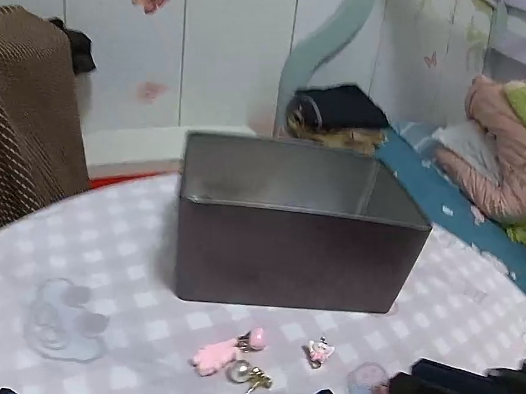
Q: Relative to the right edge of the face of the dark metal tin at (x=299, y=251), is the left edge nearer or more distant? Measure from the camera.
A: nearer
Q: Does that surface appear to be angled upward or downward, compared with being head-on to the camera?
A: down
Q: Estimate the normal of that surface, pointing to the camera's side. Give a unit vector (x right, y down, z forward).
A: (0.11, 0.51, -0.86)
